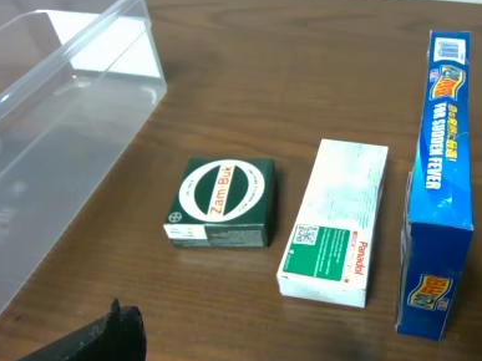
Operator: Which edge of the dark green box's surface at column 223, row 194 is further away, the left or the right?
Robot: left
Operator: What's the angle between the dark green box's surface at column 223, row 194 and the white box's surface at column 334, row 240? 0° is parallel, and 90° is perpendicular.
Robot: 3 degrees
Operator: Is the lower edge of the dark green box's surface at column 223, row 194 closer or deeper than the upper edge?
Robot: closer
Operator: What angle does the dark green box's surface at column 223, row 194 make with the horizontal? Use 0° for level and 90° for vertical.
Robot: 1 degree
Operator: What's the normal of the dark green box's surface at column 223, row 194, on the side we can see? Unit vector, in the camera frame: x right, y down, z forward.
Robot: [-0.16, -0.69, -0.70]
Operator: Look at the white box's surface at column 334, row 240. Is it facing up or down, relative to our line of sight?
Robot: up
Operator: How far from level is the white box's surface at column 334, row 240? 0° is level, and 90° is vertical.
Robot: 4 degrees
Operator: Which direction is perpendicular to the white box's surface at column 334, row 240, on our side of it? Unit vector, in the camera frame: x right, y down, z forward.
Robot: [-0.18, -0.65, -0.74]
